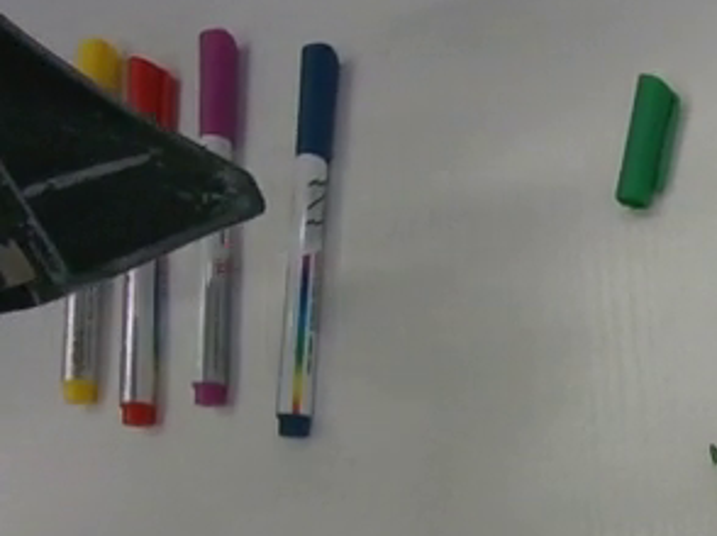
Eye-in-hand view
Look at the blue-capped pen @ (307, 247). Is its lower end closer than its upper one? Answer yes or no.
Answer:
Yes.
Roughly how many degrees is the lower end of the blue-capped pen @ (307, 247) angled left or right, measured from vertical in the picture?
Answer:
Left by 4°.
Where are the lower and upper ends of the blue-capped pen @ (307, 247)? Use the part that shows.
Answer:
(293, 437) and (322, 44)
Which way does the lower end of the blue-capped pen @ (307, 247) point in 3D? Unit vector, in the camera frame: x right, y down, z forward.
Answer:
x=-0.10, y=0.94, z=-0.31
